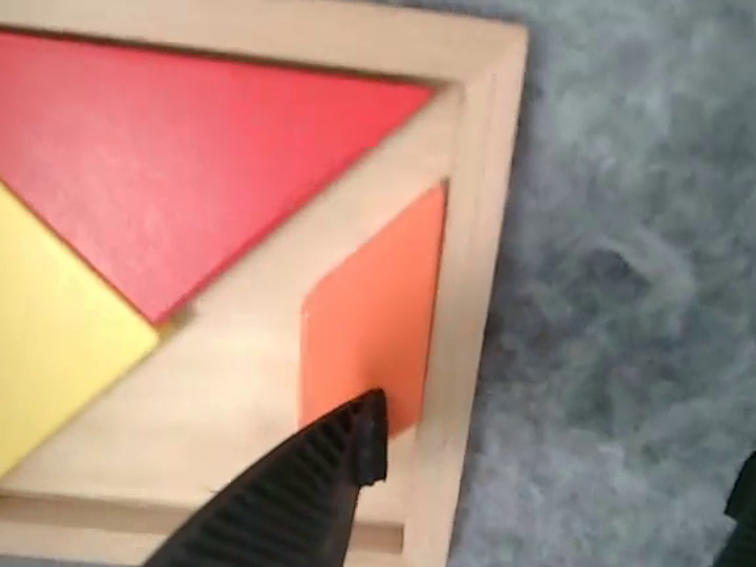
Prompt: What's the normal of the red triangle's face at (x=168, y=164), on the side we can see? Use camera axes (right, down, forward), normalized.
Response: x=-0.09, y=0.31, z=-0.95

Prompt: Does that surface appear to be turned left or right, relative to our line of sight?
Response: left

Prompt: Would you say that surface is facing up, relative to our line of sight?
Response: nope

